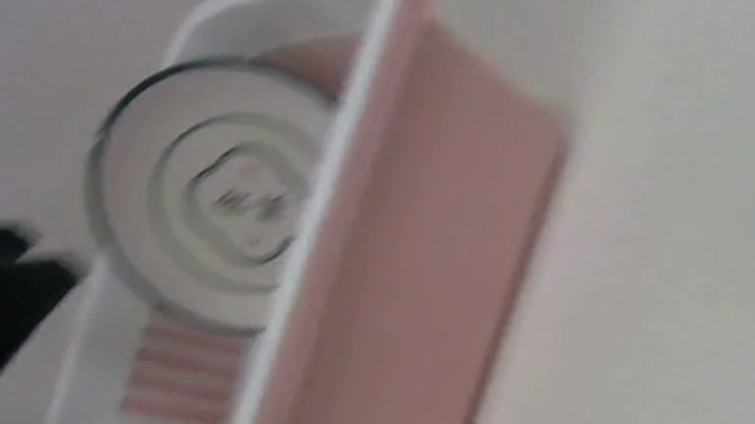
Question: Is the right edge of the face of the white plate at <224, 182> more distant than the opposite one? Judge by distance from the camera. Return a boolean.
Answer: True

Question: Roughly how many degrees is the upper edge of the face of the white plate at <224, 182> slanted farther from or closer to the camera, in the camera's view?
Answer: Closer to the camera by 1°

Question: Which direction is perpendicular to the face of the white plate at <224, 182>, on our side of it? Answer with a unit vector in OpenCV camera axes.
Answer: x=0.32, y=0.05, z=-0.95

